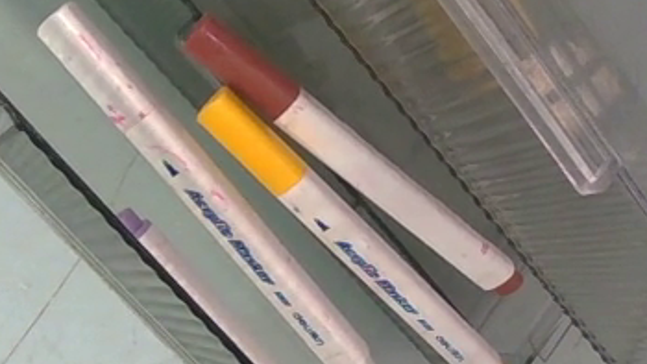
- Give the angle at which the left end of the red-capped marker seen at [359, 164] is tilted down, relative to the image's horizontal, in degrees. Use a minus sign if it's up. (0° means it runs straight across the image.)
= -39
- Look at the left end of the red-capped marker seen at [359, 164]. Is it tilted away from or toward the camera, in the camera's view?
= toward
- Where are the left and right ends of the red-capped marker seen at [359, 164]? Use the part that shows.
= [189, 28] and [516, 290]
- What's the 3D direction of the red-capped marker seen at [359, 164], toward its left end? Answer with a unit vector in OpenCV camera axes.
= x=-0.76, y=-0.58, z=-0.29
